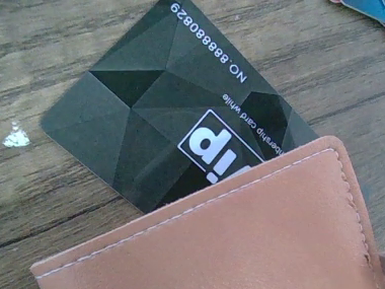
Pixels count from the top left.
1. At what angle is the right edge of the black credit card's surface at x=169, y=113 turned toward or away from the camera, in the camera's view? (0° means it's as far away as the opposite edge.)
away by 13 deg
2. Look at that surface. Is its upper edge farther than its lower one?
yes
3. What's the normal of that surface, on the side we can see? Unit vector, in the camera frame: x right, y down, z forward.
[0.27, -0.24, -0.93]
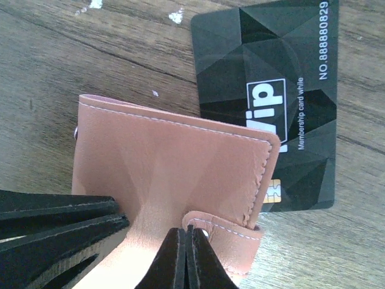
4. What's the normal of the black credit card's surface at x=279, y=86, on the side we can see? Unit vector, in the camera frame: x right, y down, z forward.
[-0.07, 0.23, -0.97]
